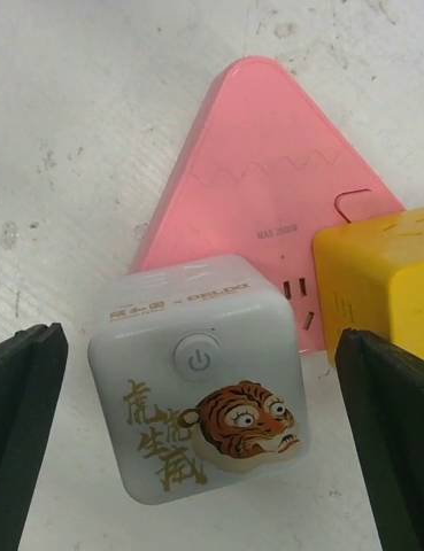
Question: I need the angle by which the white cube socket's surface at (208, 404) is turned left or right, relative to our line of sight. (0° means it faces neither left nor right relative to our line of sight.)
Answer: 9° right

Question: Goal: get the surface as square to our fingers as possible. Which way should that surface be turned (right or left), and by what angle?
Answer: Turn it 10° left

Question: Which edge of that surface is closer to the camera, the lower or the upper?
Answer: Upper

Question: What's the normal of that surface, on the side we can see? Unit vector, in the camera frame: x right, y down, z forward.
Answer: (0.15, 0.21, -0.97)

